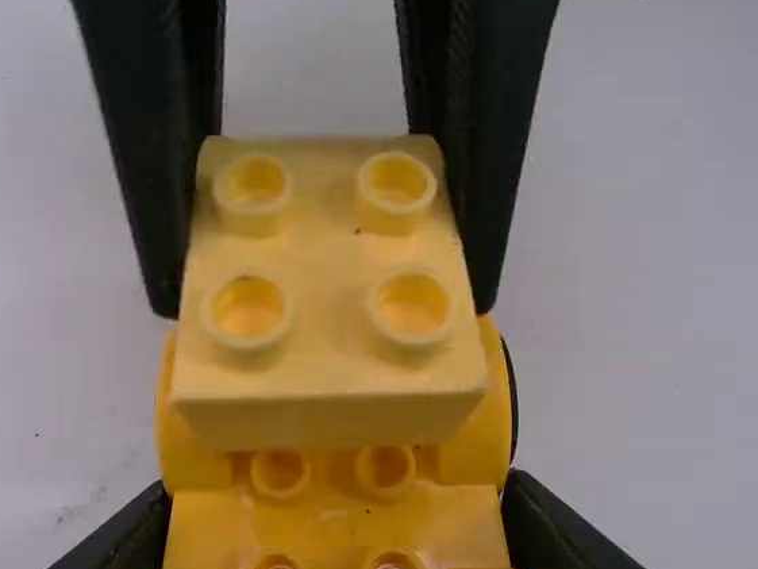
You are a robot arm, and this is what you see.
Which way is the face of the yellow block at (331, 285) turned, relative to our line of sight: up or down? up
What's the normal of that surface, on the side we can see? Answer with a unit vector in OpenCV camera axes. (0.08, -0.47, -0.88)
